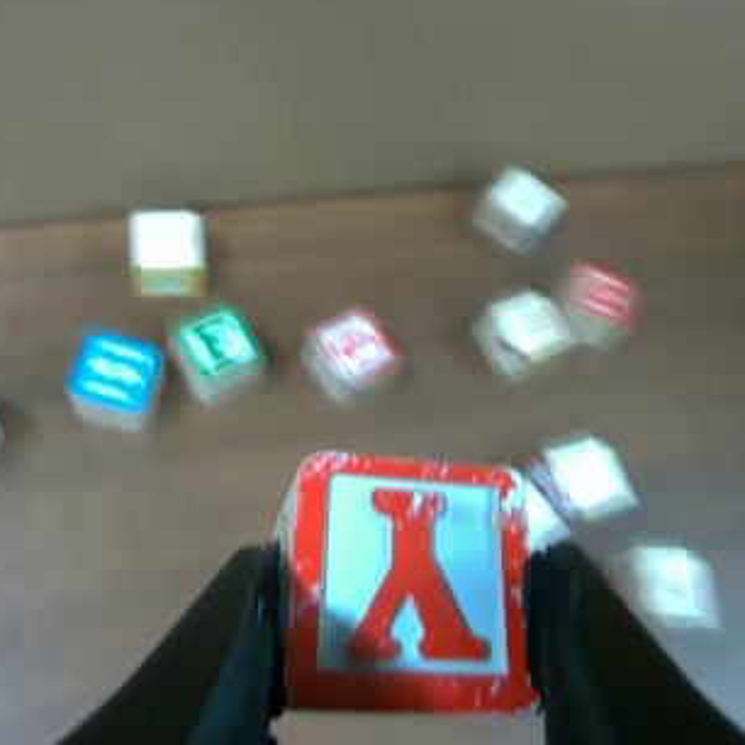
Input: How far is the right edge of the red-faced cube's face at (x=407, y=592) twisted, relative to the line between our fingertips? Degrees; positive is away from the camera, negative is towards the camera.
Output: 10
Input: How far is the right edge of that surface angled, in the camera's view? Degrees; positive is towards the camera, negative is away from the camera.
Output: -10
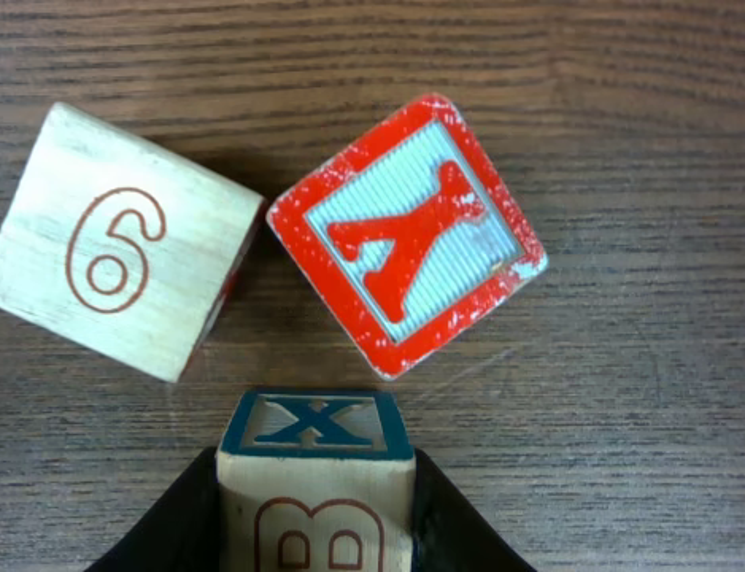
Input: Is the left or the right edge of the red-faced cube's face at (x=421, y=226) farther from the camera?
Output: Right.
